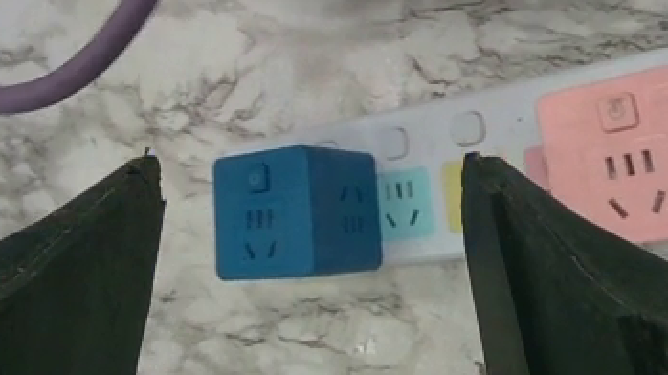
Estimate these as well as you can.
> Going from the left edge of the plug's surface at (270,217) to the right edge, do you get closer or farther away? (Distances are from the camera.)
closer
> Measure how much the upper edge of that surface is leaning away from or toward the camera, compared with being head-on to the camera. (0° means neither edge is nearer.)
1° away from the camera
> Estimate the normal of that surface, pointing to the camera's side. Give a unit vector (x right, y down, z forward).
[-0.57, -0.04, -0.82]
